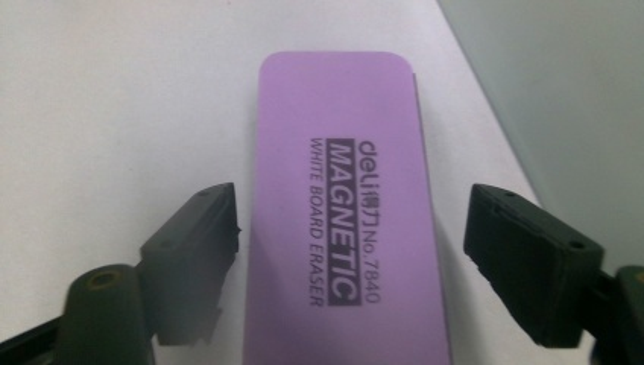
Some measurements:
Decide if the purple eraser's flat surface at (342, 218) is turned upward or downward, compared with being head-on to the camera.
Upward.

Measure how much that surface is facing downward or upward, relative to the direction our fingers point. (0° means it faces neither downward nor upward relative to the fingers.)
38° upward.

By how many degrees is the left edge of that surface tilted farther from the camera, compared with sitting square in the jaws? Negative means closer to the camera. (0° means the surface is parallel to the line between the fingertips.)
2

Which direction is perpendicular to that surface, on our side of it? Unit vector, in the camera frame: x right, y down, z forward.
x=-0.03, y=-0.34, z=-0.94

